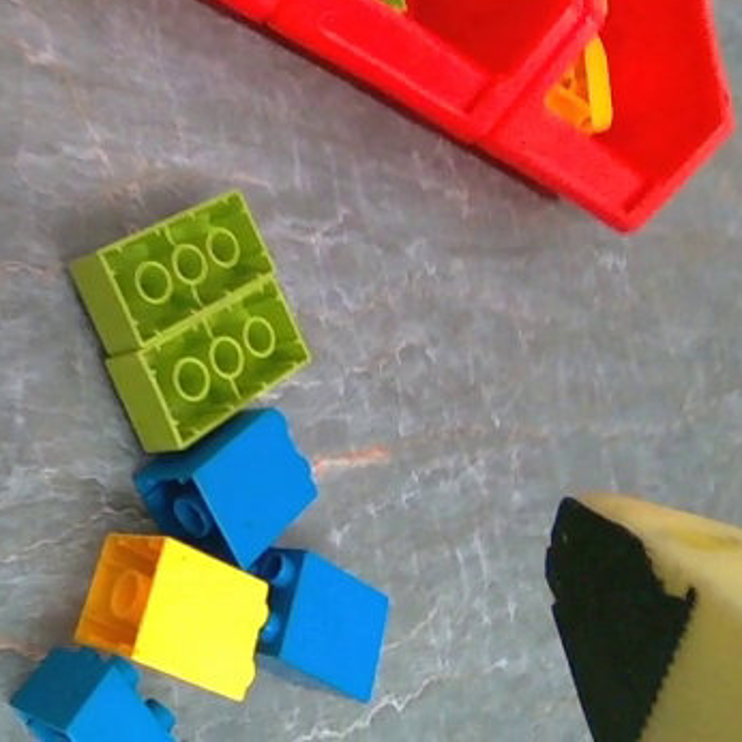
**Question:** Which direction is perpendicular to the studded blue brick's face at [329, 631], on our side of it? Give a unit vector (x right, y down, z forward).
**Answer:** [0.74, -0.13, -0.66]

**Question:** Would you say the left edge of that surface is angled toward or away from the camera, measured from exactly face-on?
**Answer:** toward

